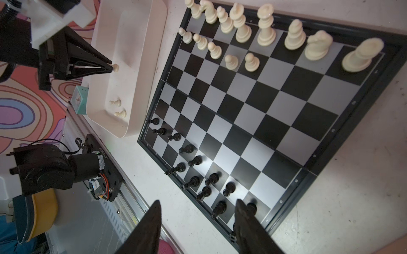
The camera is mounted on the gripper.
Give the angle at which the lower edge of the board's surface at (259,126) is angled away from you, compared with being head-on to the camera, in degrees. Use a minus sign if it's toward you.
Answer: -1
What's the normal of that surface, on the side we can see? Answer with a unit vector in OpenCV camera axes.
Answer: x=-0.48, y=-0.02, z=-0.88
